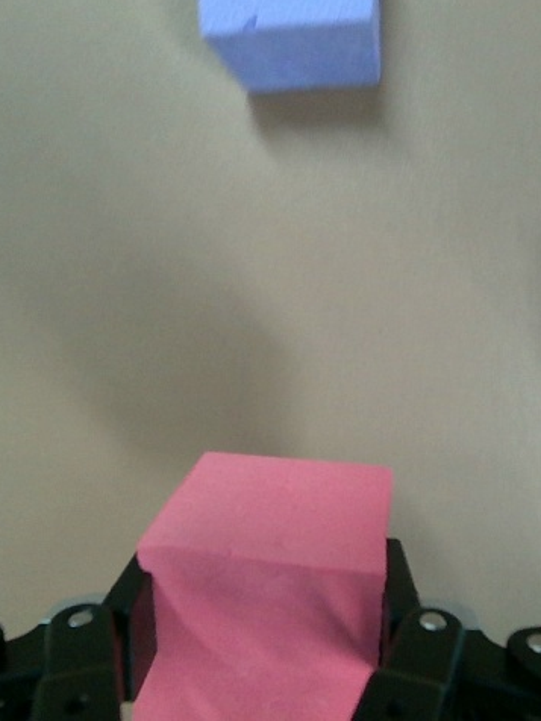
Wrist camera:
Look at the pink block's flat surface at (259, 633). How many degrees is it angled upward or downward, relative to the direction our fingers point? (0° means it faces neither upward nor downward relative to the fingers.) 5 degrees down
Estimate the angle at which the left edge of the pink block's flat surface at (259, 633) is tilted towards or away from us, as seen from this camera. 14 degrees away
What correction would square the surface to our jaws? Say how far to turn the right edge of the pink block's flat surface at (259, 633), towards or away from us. turn it 7 degrees away from us
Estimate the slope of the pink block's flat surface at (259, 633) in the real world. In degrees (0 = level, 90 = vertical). 3 degrees
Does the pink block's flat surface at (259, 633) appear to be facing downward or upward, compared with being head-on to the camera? down
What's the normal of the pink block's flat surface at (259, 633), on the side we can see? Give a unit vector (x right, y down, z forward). x=-0.19, y=0.17, z=-0.97
